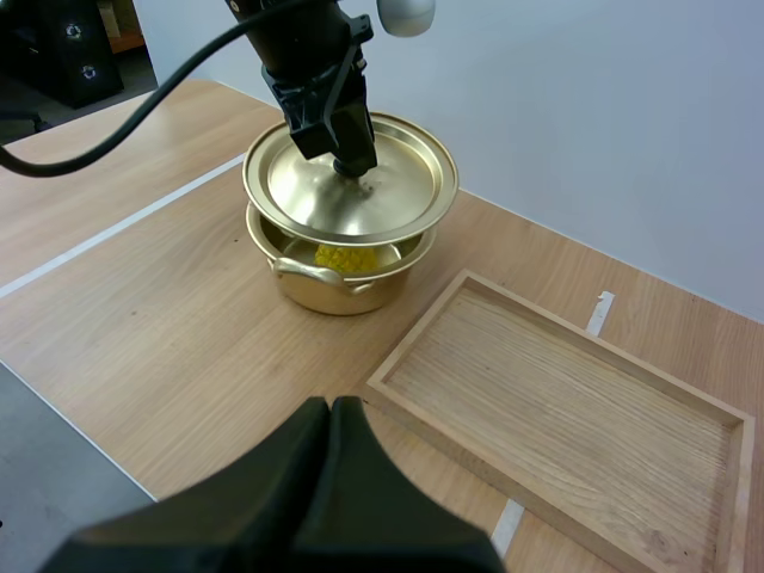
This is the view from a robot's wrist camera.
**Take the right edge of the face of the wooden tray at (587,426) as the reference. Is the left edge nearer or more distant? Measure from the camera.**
Nearer

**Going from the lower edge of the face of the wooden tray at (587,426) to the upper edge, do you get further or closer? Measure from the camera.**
Further

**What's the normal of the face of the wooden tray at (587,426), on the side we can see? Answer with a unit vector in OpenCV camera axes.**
(0.09, -0.68, -0.73)

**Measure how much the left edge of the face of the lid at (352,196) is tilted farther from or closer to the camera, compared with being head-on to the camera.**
Closer by 8 degrees

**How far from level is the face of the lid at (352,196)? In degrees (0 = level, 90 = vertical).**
12 degrees

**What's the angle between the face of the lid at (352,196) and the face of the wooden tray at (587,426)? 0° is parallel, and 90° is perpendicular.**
11 degrees

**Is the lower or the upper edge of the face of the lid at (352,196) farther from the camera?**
Upper

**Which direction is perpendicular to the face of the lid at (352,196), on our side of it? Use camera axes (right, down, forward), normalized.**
(0.15, -0.54, -0.83)

